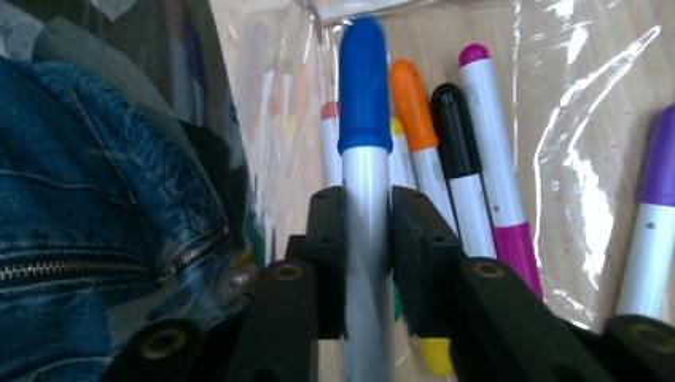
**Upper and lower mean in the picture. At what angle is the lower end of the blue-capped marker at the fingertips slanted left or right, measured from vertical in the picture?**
0 degrees

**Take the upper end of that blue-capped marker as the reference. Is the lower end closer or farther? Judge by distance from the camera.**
closer

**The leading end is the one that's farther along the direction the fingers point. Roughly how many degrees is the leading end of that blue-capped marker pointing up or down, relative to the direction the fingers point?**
58 degrees up

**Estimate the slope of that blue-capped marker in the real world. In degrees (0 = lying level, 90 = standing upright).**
17 degrees

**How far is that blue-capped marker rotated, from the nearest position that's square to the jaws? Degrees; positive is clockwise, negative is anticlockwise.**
1

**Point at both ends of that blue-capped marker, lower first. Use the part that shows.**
x=368, y=381 and x=366, y=18

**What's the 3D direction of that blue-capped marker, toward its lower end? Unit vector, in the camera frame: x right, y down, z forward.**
(-0.02, 0.97, -0.24)

